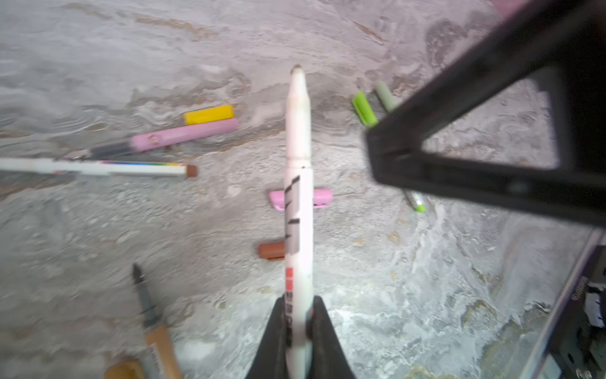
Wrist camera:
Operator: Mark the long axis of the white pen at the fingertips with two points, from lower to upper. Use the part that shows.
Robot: 299,378 and 298,64
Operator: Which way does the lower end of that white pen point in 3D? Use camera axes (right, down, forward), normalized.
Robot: (0.00, 1.00, 0.04)
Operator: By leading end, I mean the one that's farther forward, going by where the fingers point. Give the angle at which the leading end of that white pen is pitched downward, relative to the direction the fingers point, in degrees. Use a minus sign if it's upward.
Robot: -65
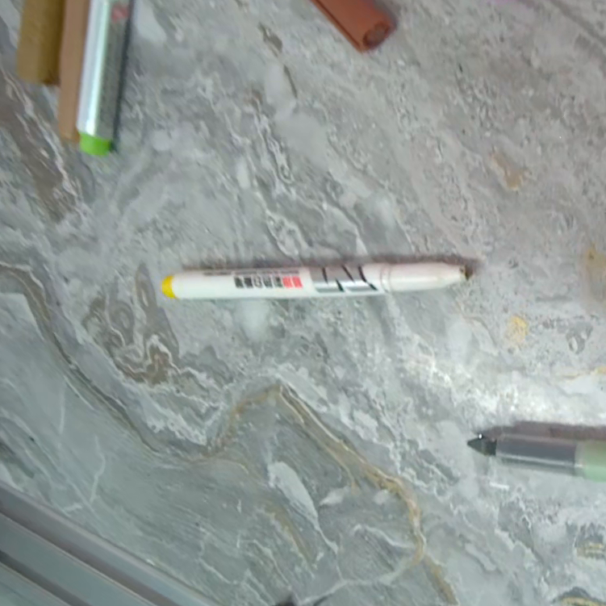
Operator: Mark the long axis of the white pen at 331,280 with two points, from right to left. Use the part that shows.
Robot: 469,274 and 161,288
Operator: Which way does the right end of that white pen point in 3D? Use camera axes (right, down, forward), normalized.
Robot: (0.75, -0.03, -0.66)
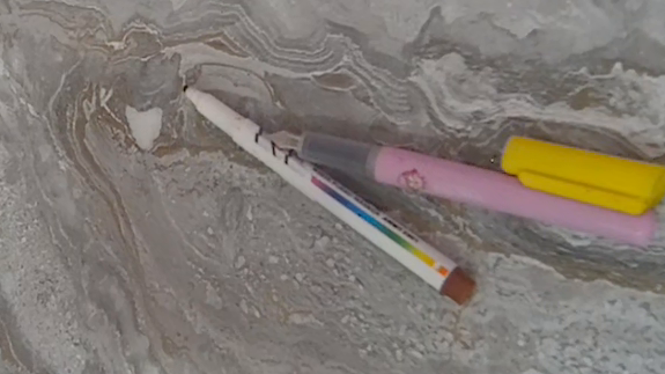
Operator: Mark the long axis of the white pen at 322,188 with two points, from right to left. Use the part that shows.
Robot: 472,295 and 184,90
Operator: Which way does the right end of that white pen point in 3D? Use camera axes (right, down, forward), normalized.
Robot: (0.77, 0.52, -0.37)
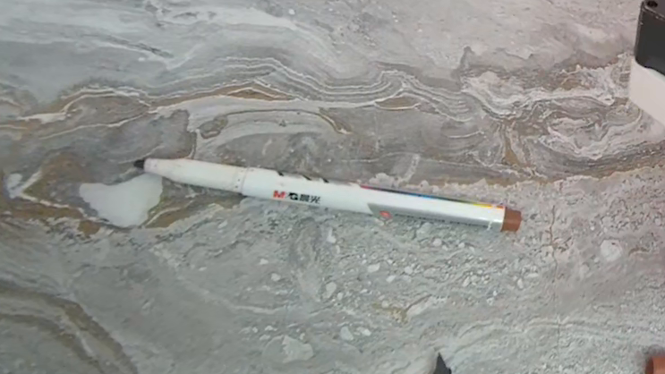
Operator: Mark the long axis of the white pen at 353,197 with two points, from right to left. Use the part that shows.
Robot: 520,221 and 135,166
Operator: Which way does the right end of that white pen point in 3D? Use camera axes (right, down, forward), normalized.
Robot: (0.98, 0.19, -0.10)
